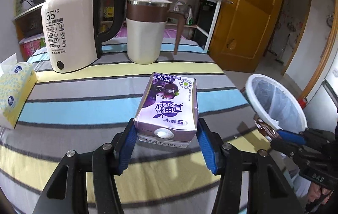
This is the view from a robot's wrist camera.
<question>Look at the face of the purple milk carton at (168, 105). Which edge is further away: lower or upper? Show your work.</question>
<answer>Normal (right, down, forward): [0.14, -0.63, -0.76]
Result: The upper edge.</answer>
